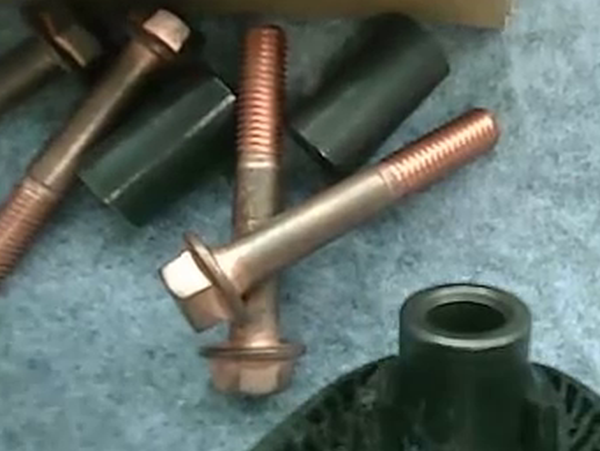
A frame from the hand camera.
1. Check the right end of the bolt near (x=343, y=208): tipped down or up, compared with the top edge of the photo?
up
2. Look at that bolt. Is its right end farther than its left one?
yes
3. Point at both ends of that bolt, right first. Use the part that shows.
(x=496, y=121) and (x=176, y=302)
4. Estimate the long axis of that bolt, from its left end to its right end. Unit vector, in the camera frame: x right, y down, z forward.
(0.84, -0.49, 0.25)
